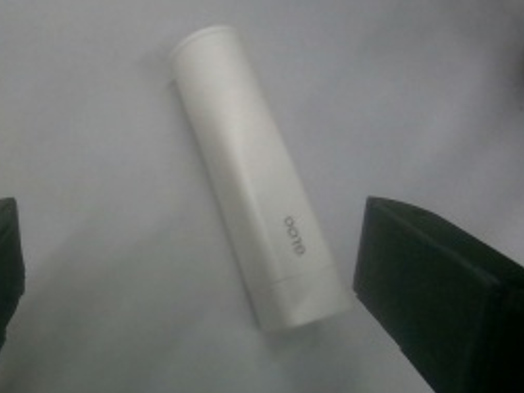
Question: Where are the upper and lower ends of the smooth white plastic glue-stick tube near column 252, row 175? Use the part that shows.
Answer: column 194, row 33 and column 310, row 321

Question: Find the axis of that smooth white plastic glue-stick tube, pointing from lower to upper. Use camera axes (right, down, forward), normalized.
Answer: [-0.36, -0.91, 0.20]

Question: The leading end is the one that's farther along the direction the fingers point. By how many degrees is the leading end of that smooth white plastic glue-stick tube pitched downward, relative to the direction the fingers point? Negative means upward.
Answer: -55

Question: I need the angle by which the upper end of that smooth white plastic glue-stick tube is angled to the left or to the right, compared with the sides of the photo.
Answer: To the left by 22 degrees.

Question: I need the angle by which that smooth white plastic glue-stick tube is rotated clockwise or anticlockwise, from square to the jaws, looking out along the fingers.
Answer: Anticlockwise by 21 degrees.

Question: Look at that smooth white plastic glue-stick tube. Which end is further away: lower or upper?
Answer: The upper end.

